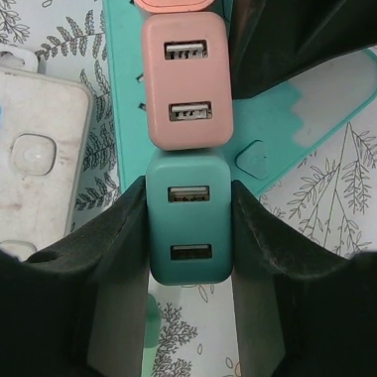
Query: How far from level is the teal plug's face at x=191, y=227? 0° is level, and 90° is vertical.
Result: 14°
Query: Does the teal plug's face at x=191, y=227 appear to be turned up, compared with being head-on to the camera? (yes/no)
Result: no
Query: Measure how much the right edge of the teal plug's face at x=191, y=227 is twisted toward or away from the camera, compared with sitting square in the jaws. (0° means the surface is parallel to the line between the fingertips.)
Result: 3° away from the camera
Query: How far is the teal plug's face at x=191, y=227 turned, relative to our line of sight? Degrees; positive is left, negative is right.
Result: -2
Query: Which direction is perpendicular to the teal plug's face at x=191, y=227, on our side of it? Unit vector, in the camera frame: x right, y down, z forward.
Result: (0.03, 0.23, -0.97)
